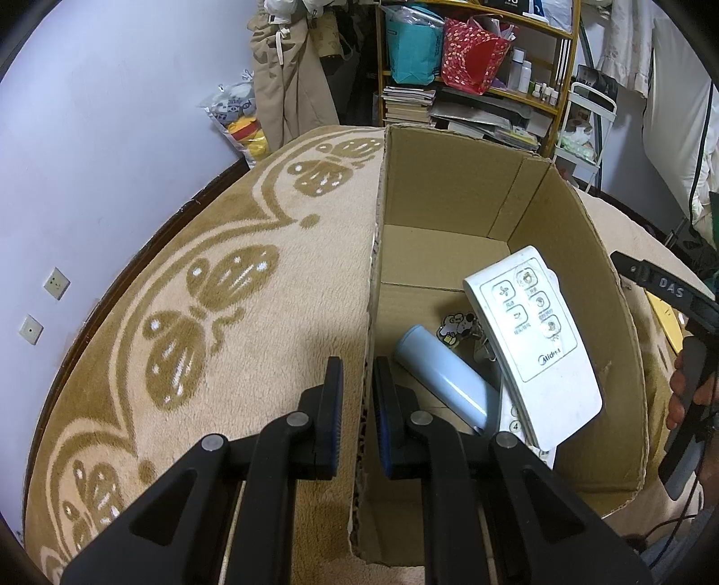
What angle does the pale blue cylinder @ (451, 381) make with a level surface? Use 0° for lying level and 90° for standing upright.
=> 4°.
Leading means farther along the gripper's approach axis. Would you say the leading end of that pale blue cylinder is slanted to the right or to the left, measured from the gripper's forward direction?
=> To the left.
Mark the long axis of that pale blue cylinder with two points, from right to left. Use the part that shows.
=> (499, 427) and (403, 335)
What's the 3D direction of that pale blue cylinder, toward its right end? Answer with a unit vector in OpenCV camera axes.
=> x=0.67, y=0.63, z=-0.40
